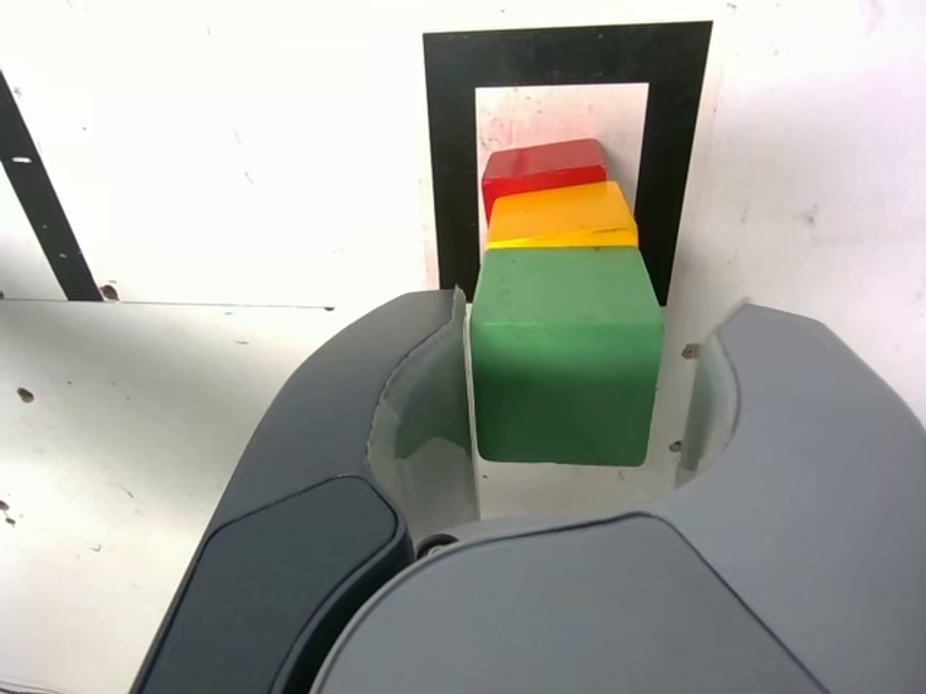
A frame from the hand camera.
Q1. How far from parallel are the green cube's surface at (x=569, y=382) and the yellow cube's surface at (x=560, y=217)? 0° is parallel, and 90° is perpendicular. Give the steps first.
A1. Normal (right, down, forward): (-0.12, 0.38, -0.92)
Other normal: (-0.17, -0.82, -0.55)
Result: 78°

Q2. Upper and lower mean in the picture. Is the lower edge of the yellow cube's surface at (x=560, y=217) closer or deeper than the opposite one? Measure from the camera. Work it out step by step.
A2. Normal (right, down, forward): (-0.17, -0.82, -0.55)
Result: closer

